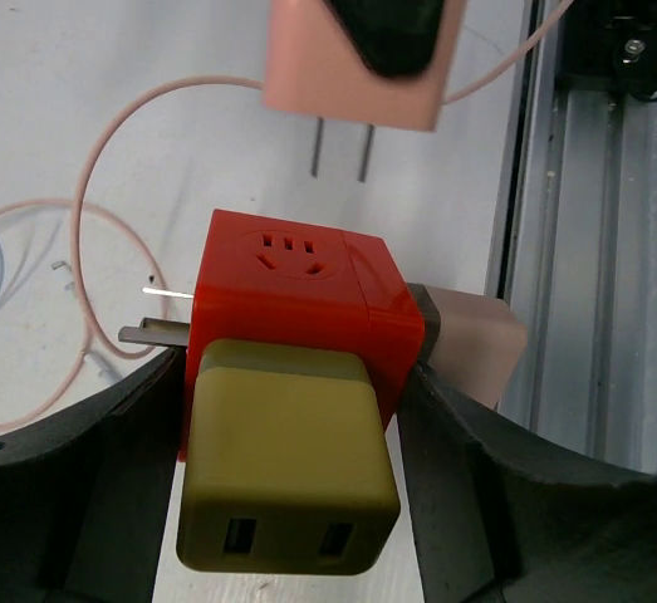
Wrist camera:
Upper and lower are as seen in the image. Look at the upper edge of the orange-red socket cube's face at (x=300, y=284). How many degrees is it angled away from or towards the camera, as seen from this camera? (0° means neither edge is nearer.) 61 deg away.
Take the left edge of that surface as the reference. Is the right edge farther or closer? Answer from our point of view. Farther.
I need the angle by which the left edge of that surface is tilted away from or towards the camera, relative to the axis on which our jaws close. 11 deg towards.
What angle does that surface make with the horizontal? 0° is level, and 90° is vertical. 44 deg.
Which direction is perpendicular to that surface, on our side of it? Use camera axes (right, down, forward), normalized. (0.22, -0.84, -0.49)
